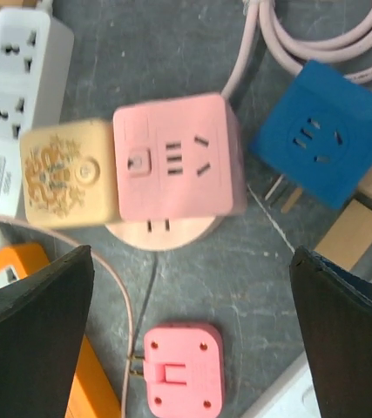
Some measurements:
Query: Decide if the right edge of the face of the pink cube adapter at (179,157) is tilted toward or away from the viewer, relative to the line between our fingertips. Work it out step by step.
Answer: Normal (right, down, forward): x=-0.27, y=0.01, z=-0.96
Line between the fingertips: x=1.00, y=0.00, z=-0.03
Result: toward
